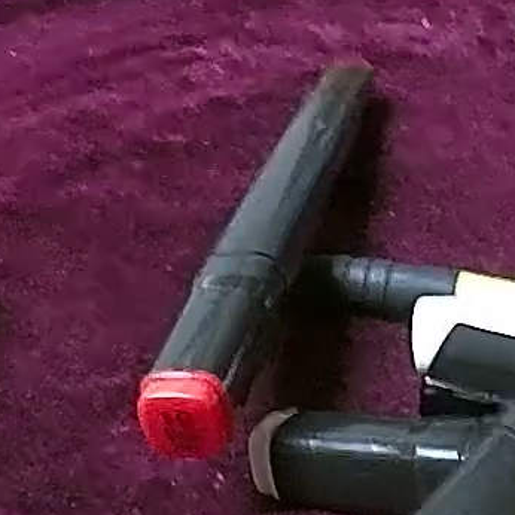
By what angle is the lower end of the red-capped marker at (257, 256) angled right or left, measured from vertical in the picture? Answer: 26° left
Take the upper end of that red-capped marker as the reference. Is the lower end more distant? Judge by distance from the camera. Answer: nope
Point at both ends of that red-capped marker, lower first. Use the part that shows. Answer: (165, 456) and (358, 63)
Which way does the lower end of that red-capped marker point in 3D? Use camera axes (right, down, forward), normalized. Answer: [-0.24, 0.50, -0.83]
